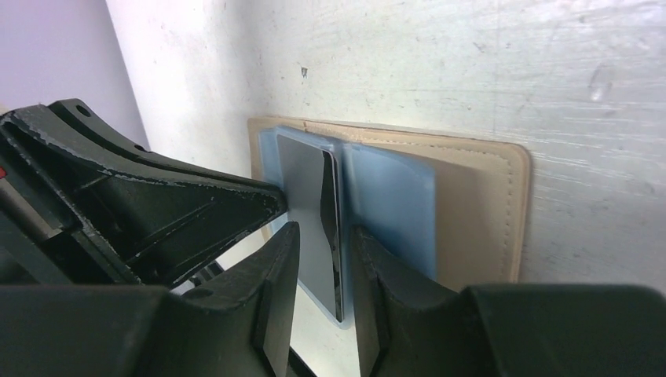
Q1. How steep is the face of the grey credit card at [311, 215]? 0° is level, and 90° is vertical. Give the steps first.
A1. Normal (right, down, forward): [-0.82, 0.25, -0.51]
Up: [-0.79, 0.29, -0.54]
Result: 4°.

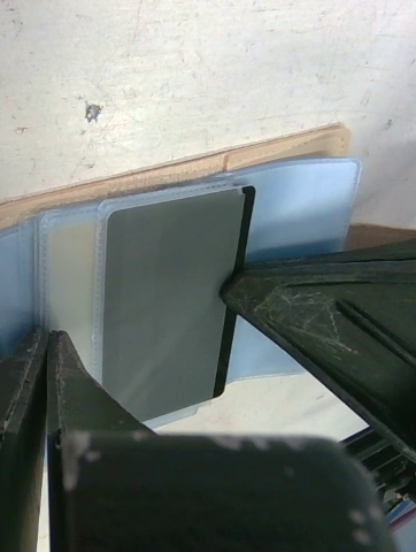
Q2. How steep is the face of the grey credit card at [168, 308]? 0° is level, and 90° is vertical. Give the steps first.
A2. Normal (right, down, forward): [0.62, 0.42, -0.66]
Up: [0.64, 0.45, -0.62]
Result: 3°.

